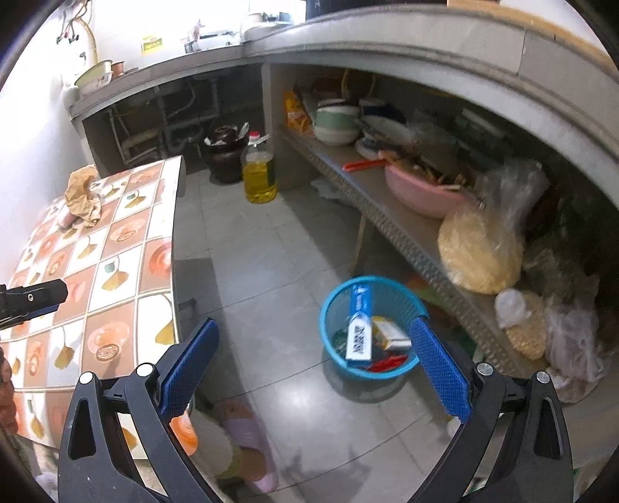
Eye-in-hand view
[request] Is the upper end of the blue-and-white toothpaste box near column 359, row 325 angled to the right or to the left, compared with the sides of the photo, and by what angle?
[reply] 2 degrees right.
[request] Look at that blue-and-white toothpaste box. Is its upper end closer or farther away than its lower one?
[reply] Farther away.
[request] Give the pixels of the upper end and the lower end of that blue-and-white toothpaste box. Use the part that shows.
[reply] column 361, row 284 and column 357, row 366
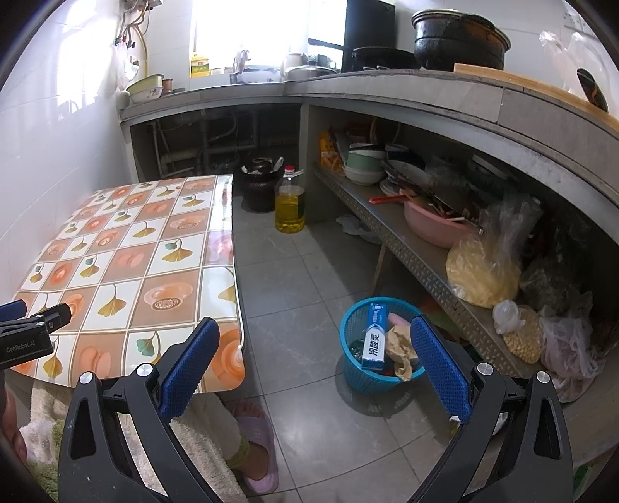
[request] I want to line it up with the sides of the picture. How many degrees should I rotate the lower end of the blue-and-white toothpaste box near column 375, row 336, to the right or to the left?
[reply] Turn it 6 degrees right.
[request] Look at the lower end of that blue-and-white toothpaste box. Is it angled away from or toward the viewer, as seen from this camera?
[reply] Toward.
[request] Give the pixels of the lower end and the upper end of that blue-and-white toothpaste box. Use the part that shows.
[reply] column 371, row 369 and column 378, row 302
